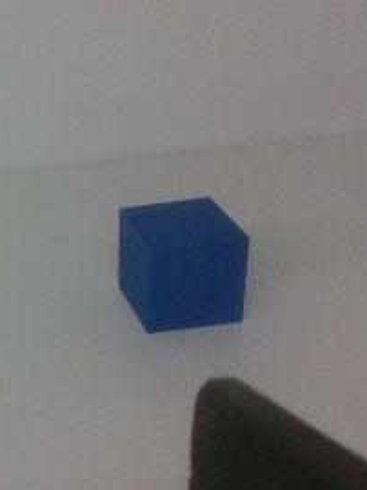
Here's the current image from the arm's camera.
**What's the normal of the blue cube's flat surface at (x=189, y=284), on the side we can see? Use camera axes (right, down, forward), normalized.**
[0.33, 0.47, -0.81]

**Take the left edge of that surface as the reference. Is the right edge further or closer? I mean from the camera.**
further

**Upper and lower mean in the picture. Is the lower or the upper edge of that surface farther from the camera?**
the lower edge

